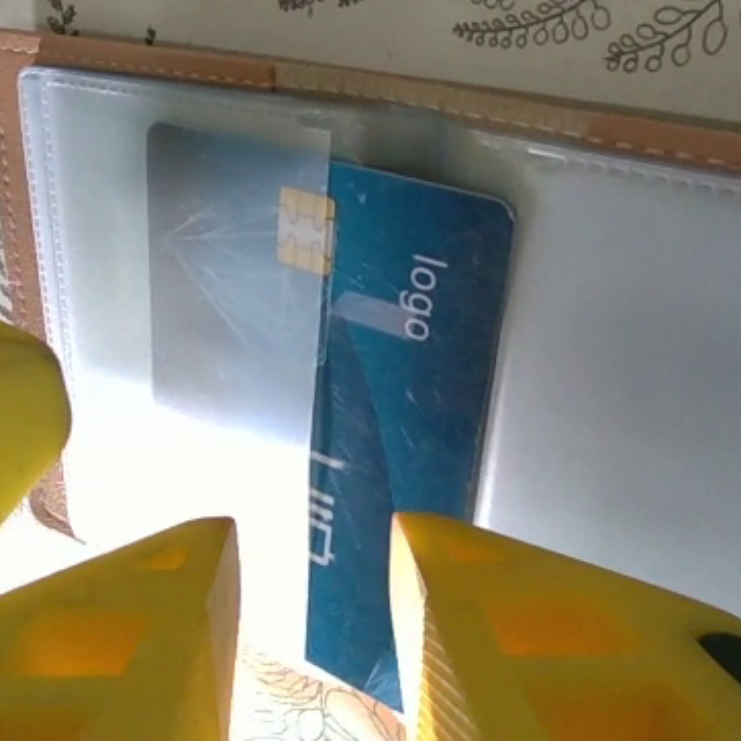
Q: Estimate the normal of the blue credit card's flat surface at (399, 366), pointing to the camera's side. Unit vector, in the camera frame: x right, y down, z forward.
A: x=-0.47, y=0.45, z=-0.76
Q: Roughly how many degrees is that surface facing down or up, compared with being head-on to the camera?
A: 30 degrees down.
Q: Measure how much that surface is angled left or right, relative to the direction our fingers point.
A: 33 degrees left.
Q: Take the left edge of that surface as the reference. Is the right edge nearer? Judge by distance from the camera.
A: Yes.
